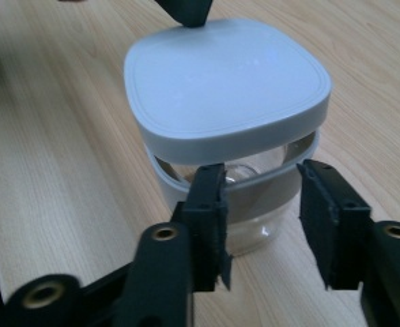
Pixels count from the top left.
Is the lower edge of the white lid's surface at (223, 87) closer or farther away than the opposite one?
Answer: closer
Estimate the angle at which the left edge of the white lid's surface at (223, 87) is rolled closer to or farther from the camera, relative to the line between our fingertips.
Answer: 1 degree closer
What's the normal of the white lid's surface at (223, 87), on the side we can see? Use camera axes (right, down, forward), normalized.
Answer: x=-0.09, y=-0.55, z=-0.83
